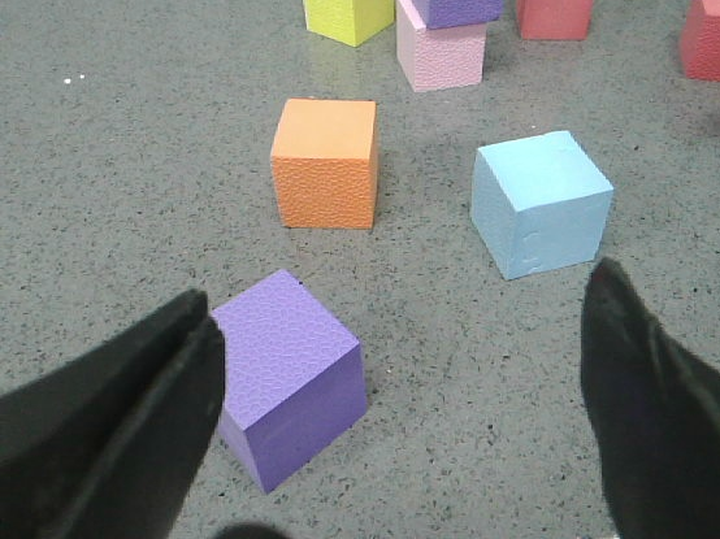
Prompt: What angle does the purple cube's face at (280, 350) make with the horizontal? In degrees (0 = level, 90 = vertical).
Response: 1 degree.

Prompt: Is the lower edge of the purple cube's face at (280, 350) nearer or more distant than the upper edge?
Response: Nearer.

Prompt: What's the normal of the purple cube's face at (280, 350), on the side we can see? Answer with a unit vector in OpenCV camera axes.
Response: (-0.05, -0.65, -0.76)

